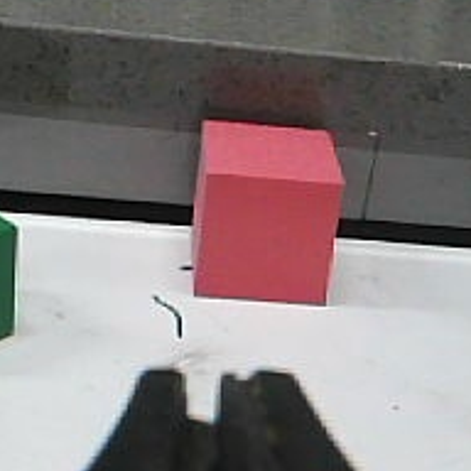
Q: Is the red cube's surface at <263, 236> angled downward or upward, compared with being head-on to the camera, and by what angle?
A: 29° down.
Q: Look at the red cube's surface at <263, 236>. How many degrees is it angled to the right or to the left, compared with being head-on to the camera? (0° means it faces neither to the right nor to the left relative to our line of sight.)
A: 4° right.
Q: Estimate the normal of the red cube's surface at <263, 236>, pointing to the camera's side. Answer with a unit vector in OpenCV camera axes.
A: x=0.04, y=0.48, z=-0.88
